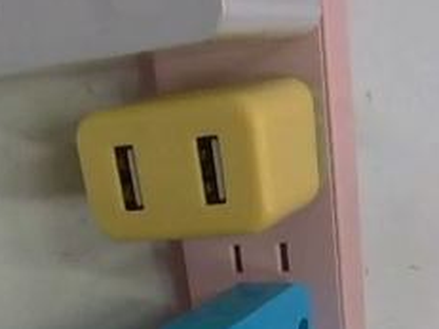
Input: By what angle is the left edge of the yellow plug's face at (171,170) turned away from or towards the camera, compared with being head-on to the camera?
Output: away from the camera by 26 degrees
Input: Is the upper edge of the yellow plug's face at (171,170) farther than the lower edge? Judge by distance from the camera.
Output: no
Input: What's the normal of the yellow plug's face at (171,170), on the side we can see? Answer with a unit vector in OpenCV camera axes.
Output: [-0.38, 0.17, -0.91]
